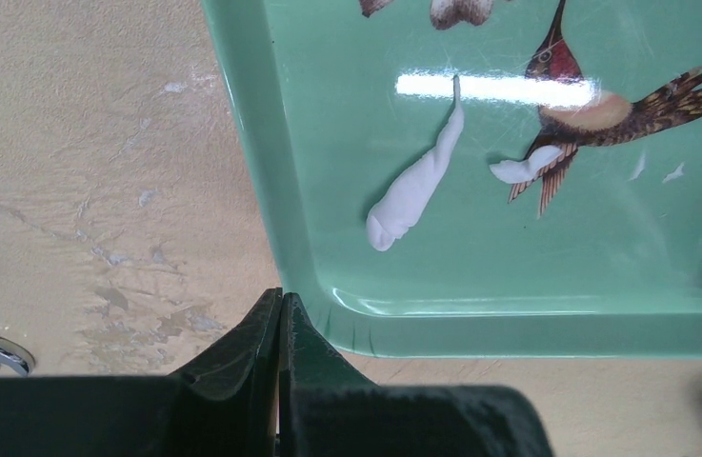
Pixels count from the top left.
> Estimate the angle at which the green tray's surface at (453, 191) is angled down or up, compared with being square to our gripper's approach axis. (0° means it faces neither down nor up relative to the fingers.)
6 deg up
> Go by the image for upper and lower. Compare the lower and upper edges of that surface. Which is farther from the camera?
lower
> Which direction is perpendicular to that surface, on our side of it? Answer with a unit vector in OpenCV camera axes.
[-0.02, 0.66, -0.75]
